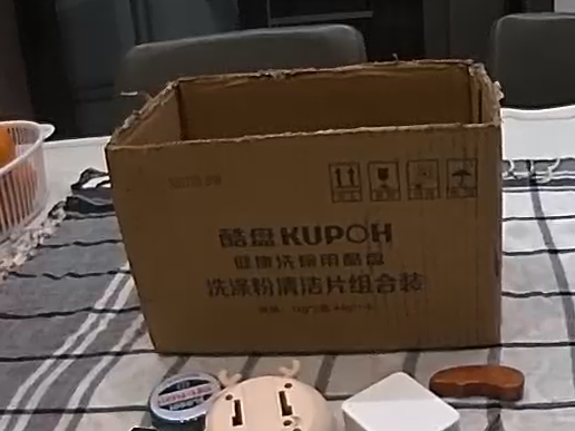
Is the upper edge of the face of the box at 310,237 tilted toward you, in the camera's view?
Yes
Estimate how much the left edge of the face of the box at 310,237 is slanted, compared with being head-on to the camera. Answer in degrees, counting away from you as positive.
10
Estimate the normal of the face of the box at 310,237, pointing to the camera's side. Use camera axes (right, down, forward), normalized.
(-0.18, 0.47, -0.86)
